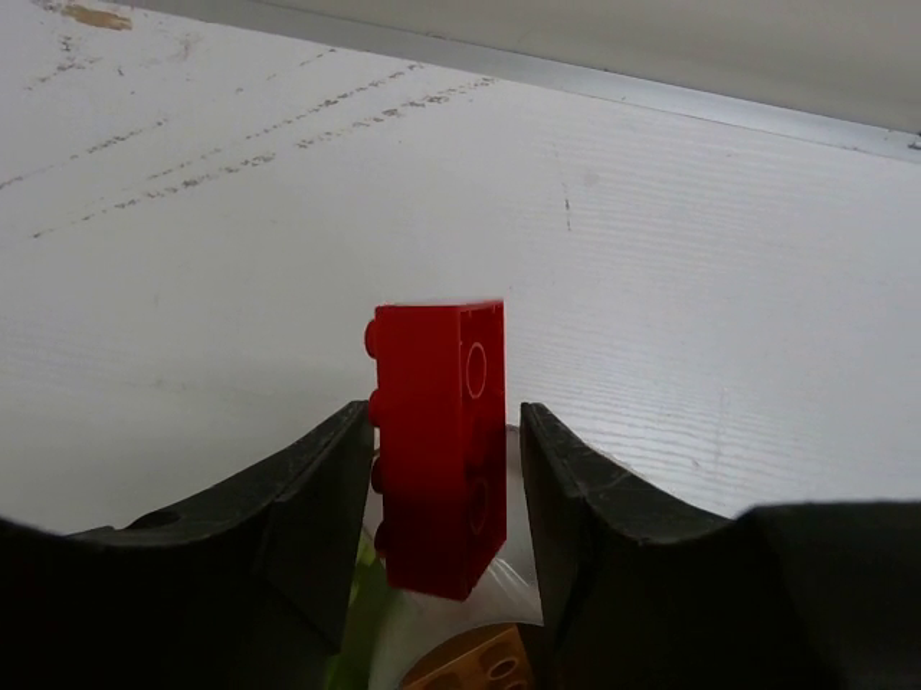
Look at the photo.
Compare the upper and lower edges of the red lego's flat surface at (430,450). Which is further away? The lower edge.
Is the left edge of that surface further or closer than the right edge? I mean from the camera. Further.
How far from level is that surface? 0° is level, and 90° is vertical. 31 deg.
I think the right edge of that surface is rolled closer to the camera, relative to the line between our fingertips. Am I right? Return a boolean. True
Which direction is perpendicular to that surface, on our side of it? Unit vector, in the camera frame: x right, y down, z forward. (-0.33, 0.11, -0.94)
